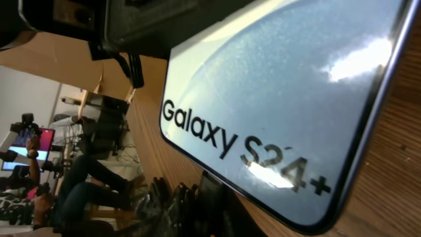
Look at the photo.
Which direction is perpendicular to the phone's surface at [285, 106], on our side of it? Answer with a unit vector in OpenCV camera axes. [-0.71, 0.02, -0.70]
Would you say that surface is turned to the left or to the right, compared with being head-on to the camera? To the left.
